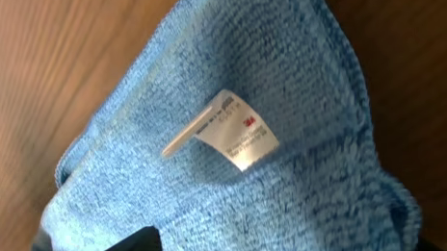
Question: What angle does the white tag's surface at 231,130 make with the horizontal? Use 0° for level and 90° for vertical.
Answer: 6°

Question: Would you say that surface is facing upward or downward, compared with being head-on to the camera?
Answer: Down

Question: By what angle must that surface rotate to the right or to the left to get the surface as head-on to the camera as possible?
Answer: Turn it 36° right

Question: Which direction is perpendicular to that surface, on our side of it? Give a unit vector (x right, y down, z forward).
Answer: x=-0.59, y=0.23, z=-0.77

